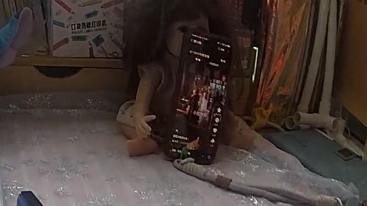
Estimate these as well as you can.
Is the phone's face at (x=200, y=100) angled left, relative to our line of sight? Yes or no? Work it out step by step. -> Normal (right, down, forward): x=0.38, y=0.04, z=-0.92
Result: no
